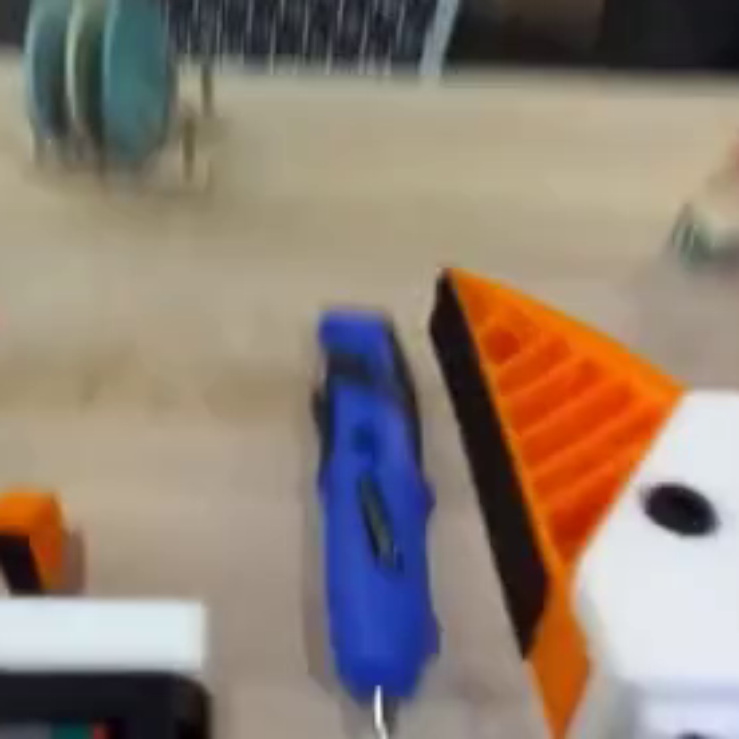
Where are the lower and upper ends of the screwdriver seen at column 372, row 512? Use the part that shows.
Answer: column 387, row 737 and column 359, row 310
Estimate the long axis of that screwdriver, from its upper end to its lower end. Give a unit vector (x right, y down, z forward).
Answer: x=0.05, y=0.79, z=-0.61
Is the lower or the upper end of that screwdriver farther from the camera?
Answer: Upper.
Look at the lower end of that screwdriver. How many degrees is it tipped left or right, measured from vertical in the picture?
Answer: 4° right.
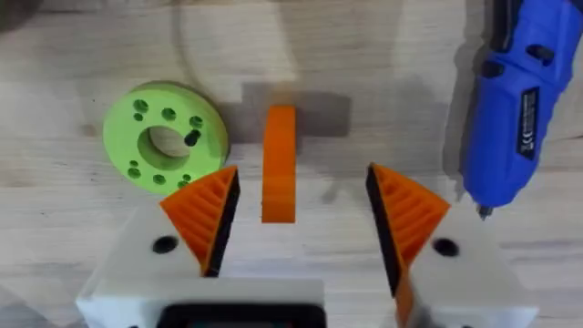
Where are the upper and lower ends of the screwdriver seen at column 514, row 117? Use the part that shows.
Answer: column 551, row 0 and column 482, row 218
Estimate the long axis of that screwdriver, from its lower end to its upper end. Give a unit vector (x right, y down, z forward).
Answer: x=-0.01, y=-0.88, z=-0.47
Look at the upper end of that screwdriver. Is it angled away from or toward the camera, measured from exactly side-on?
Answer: Toward.
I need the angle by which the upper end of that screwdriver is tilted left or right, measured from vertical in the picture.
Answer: 18° right.
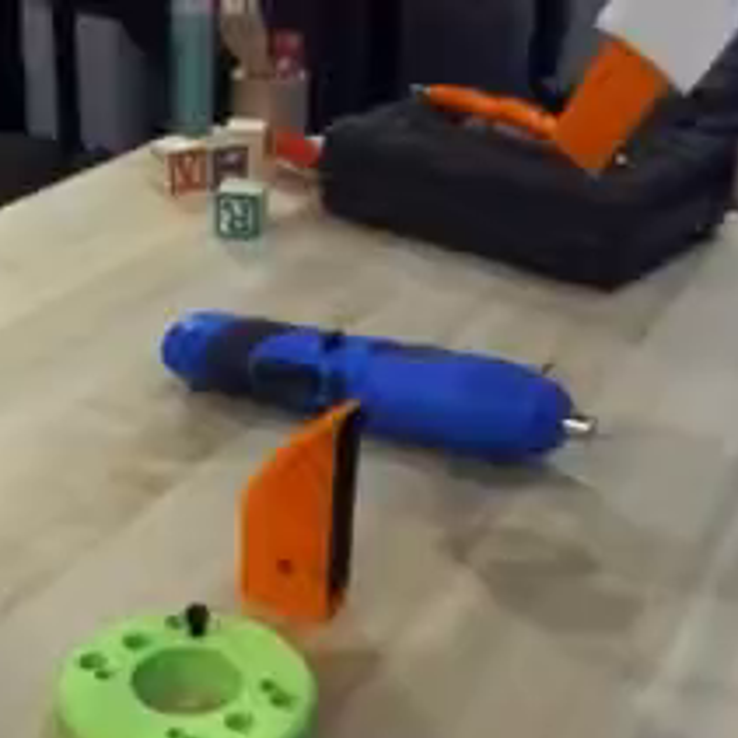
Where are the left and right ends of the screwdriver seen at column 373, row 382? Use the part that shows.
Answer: column 165, row 332 and column 587, row 433
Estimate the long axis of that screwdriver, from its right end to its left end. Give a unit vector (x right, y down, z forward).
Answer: x=-0.89, y=-0.22, z=0.40
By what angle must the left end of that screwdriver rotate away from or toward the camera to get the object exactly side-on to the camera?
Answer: Turn it 24° toward the camera.
